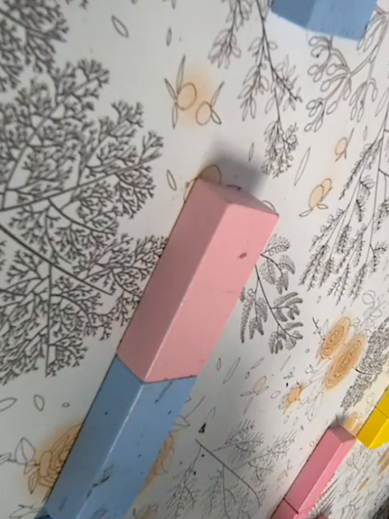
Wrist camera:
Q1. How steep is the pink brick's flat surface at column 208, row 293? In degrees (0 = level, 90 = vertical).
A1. 2°

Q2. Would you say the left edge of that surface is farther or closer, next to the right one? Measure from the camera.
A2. closer

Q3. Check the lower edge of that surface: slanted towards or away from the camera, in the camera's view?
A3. away from the camera

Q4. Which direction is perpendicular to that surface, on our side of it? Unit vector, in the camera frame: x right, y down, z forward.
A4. [0.64, 0.50, -0.58]

